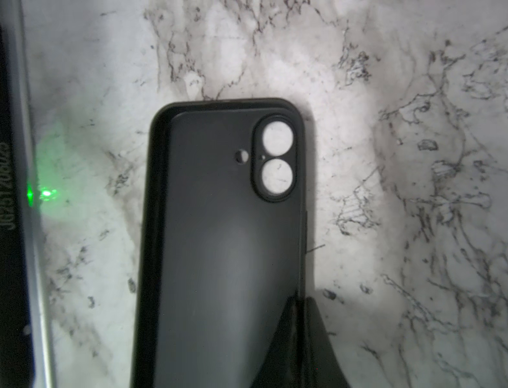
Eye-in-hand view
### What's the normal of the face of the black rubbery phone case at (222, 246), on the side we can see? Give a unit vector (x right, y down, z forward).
x=-0.29, y=-0.08, z=-0.95

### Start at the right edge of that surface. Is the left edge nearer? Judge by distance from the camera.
no

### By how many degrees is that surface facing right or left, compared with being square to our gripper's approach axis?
6 degrees left

